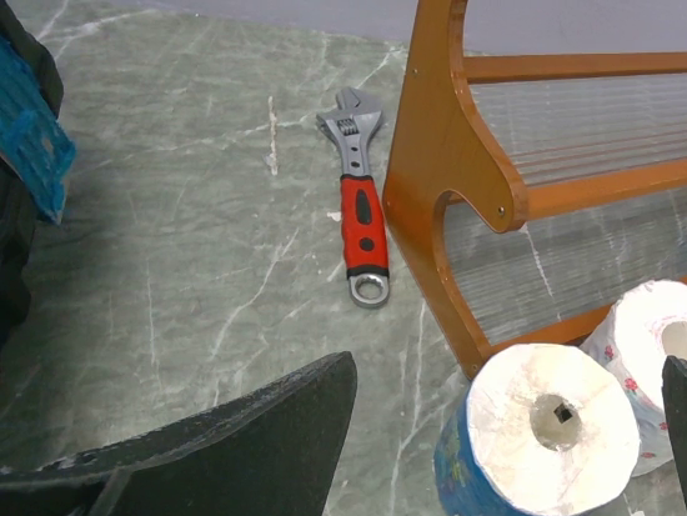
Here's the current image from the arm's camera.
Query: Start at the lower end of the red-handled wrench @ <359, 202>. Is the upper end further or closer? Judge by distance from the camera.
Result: further
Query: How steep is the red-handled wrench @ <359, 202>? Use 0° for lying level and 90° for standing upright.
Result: 0 deg
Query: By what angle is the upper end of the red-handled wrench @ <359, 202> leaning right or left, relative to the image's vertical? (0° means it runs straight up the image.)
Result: 8 deg left
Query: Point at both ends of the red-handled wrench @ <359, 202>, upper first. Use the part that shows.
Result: <344, 88> and <374, 307>
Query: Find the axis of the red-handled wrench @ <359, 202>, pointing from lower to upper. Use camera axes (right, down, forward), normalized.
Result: x=-0.08, y=-0.80, z=0.59
